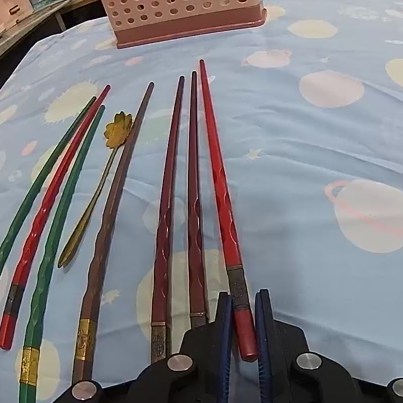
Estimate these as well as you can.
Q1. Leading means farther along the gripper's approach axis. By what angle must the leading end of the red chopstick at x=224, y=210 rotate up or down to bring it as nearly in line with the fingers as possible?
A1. turn it 41 degrees down

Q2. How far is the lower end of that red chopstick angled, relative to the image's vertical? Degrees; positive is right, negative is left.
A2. 9

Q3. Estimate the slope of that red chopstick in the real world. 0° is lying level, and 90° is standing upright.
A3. 0 degrees

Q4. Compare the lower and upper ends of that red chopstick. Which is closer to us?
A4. lower

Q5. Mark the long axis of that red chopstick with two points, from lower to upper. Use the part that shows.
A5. x=251, y=361 and x=201, y=59

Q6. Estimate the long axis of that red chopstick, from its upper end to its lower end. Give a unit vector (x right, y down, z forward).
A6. (0.08, 0.77, -0.63)

